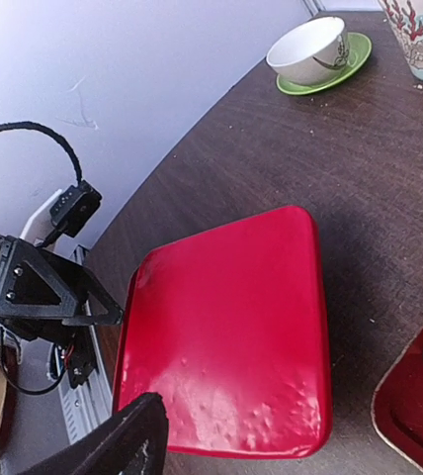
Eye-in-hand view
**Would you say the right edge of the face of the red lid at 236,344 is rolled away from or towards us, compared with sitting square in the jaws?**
Towards

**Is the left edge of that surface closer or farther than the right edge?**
Farther

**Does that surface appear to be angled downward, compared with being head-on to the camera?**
Nope

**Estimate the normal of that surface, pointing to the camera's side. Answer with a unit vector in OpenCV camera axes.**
[-0.58, -0.51, -0.64]

